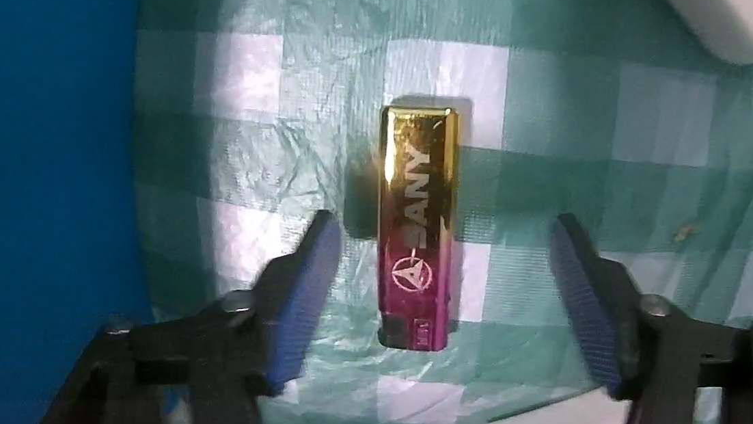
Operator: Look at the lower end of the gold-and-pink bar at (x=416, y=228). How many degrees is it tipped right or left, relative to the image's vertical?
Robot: 2° left.
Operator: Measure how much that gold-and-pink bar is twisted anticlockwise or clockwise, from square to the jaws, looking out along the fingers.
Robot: 3° clockwise.
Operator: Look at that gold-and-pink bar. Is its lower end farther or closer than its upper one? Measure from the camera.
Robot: Farther.
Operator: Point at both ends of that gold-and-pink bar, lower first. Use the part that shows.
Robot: (x=412, y=351) and (x=422, y=103)
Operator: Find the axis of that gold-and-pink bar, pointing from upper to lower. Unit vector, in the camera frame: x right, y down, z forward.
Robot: (-0.02, 0.95, 0.32)
